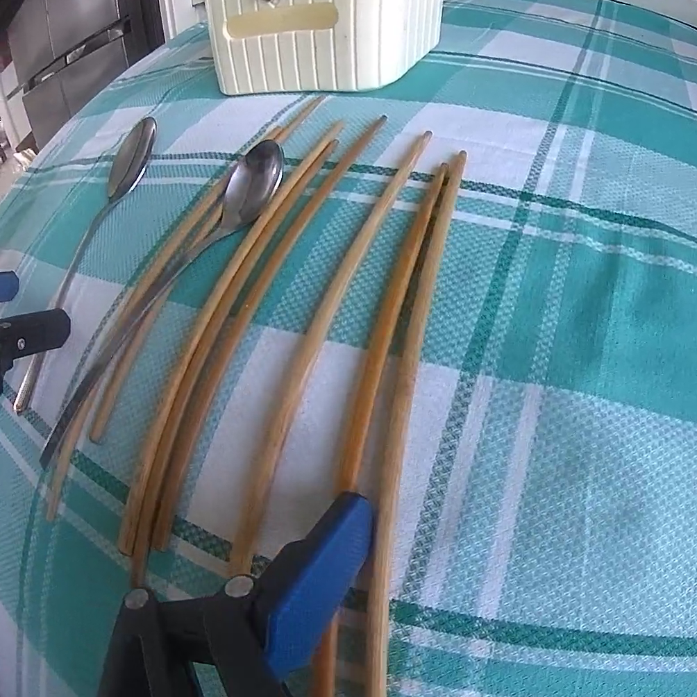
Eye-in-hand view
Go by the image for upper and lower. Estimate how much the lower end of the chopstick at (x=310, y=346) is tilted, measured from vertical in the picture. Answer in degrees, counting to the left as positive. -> 23
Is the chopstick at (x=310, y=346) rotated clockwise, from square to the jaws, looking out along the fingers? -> Yes.
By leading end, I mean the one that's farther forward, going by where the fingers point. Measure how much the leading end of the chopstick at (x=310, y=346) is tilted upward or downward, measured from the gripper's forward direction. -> 47° up.
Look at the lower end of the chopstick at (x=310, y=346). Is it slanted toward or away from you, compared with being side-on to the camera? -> Toward.
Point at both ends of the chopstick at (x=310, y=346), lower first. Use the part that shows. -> (x=238, y=577) and (x=430, y=133)
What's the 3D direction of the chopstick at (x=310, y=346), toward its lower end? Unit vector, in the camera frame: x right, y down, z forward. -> (-0.36, 0.85, -0.39)
